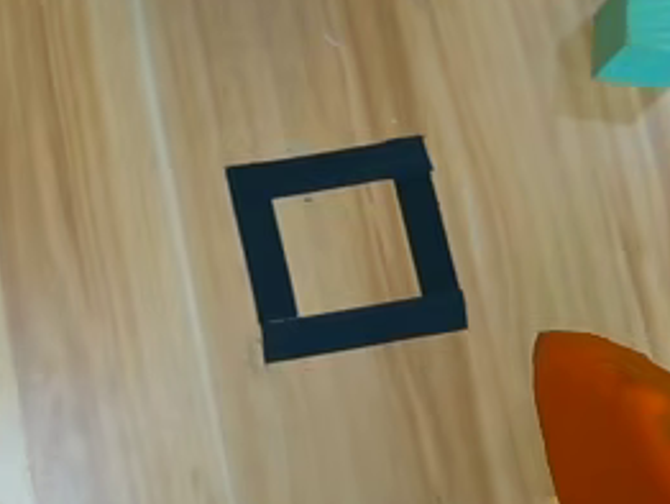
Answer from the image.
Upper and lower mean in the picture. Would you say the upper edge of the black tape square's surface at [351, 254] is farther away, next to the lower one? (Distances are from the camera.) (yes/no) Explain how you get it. Normal (right, down, forward): [0.14, -0.26, -0.95]
Result: Yes.
